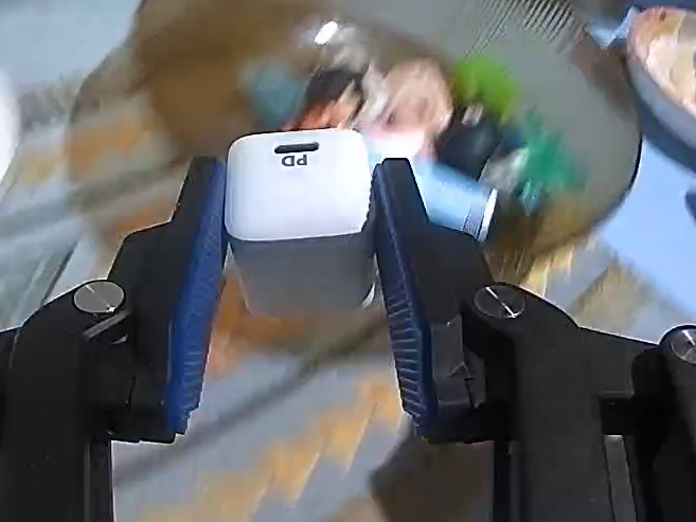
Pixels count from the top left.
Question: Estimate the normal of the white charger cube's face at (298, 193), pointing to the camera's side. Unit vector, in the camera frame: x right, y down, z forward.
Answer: [0.03, -0.32, -0.95]

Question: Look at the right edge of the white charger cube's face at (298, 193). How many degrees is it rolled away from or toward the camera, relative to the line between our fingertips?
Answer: Toward by 3°.

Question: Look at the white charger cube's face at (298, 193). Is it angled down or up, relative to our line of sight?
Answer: Up.

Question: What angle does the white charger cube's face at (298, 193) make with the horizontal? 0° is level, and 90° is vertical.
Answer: 20°.

